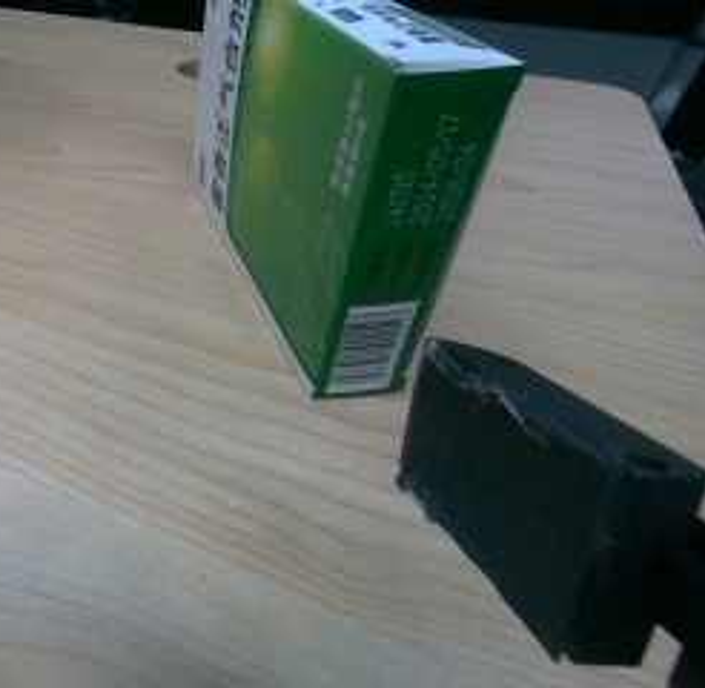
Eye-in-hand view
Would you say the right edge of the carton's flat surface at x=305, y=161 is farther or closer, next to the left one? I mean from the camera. Closer
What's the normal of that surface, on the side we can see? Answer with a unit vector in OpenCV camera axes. [-0.88, 0.12, -0.46]
